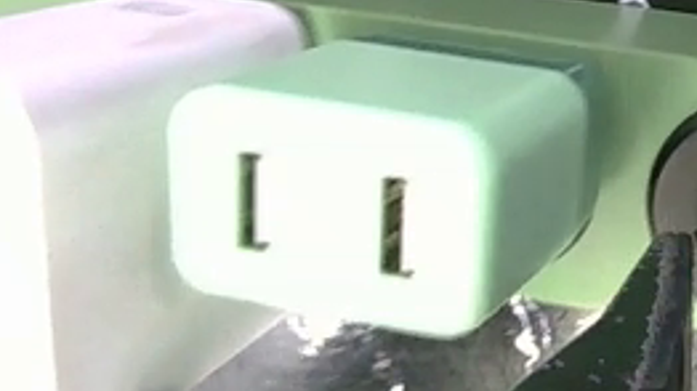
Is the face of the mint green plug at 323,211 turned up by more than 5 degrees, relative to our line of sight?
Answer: No
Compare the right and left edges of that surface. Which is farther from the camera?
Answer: Left
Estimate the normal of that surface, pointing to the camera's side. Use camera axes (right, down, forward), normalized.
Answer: [-0.48, 0.24, -0.85]
